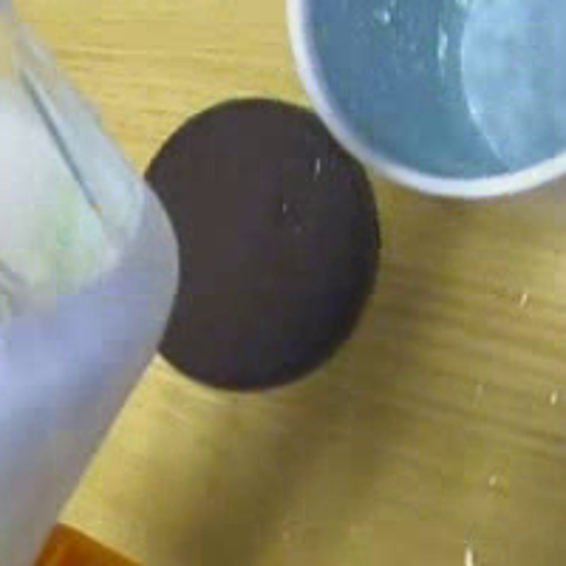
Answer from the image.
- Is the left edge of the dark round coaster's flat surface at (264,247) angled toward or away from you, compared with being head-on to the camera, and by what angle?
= 31° away
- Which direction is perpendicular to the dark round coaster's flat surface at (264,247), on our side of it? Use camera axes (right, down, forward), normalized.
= (-0.50, 0.02, -0.86)
